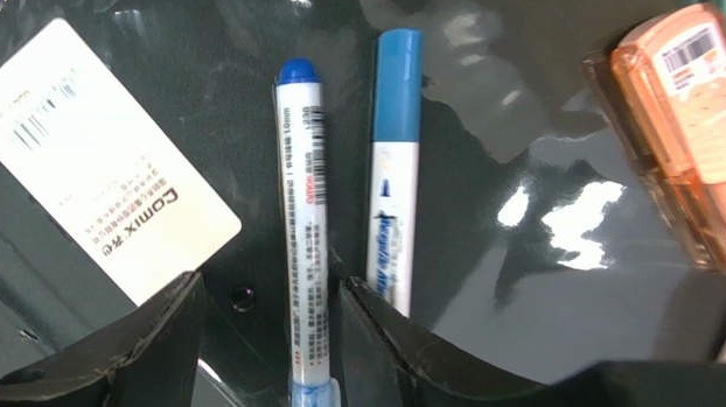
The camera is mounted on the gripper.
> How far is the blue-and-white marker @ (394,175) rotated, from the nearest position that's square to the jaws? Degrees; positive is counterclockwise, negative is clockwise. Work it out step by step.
Ends: upper (402,29); lower (386,313)
Axis, lower to upper (right, down, forward): [0.04, -1.00, -0.08]
Fingers: [-0.12, -0.74, 0.67]
Result: -2
